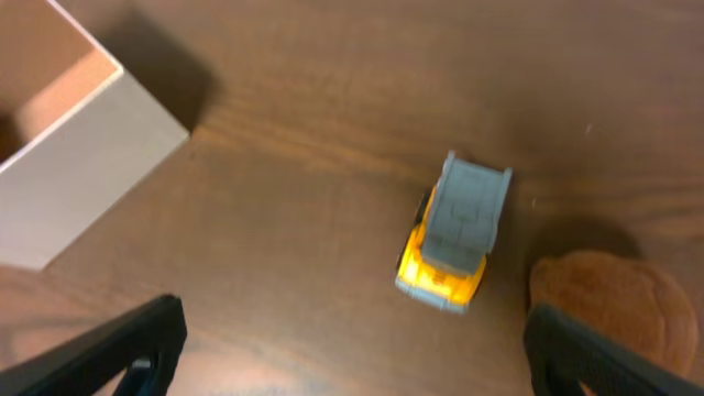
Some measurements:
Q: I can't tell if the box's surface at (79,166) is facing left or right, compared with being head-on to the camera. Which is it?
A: Right.
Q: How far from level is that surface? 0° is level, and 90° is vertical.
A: 90 degrees.
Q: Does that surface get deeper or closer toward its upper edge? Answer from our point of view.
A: Closer.
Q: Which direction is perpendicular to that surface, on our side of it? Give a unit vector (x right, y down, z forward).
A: (0.72, 0.64, -0.28)
